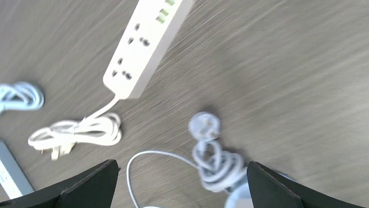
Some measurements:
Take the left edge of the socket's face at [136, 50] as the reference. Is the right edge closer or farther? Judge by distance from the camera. Closer
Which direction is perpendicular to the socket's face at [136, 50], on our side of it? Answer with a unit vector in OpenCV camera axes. [-0.36, 0.09, -0.93]
